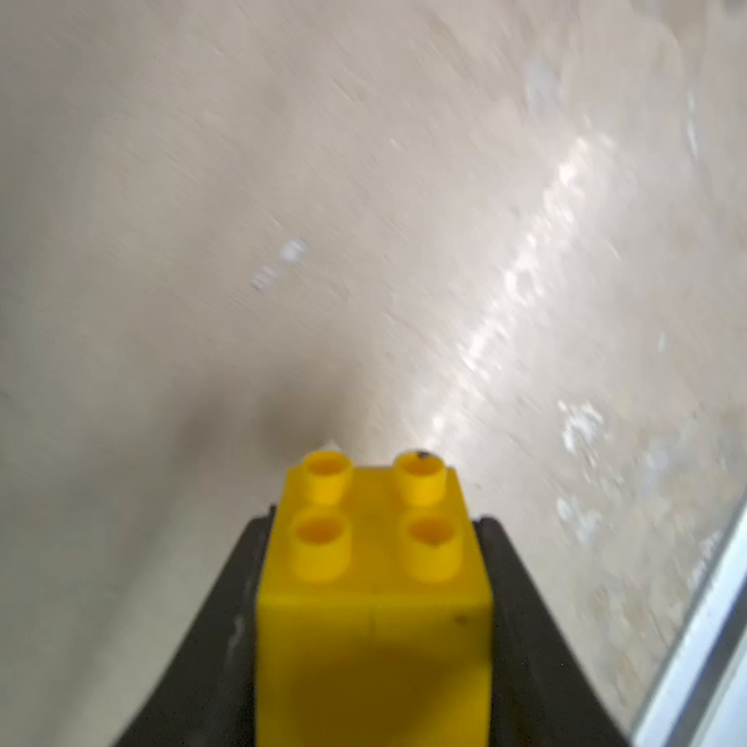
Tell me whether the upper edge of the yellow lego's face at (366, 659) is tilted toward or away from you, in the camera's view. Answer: Toward.
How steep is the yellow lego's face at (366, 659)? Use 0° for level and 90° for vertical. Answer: 5°.
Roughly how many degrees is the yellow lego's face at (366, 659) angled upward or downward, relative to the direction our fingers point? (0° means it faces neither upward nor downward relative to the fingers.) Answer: 20° up.
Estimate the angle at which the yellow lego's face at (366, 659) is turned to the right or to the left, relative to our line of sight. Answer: 3° right.
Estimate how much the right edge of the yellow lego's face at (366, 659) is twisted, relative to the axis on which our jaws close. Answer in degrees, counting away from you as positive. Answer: 3
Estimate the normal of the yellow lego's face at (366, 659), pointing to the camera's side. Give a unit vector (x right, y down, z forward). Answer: x=0.04, y=0.34, z=-0.94
